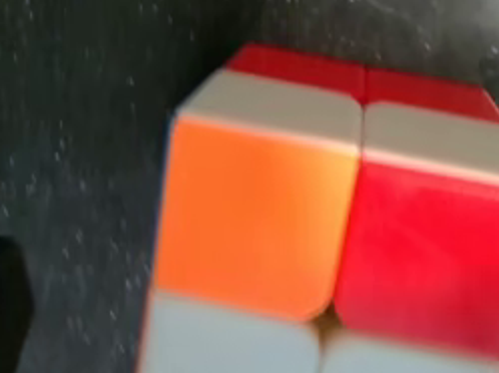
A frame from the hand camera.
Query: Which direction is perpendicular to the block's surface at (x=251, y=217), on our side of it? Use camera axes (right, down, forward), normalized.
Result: (-0.18, 0.36, -0.91)
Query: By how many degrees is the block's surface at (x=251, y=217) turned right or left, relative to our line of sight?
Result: 11 degrees left
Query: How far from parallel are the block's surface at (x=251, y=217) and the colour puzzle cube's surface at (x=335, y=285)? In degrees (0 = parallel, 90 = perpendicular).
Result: 0 degrees
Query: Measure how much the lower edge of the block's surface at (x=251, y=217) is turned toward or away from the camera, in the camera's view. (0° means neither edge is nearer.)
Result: 24 degrees away from the camera
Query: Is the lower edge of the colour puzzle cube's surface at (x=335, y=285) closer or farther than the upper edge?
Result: farther
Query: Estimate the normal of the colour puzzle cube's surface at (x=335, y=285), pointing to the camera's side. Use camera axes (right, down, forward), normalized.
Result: (-0.18, 0.37, -0.91)
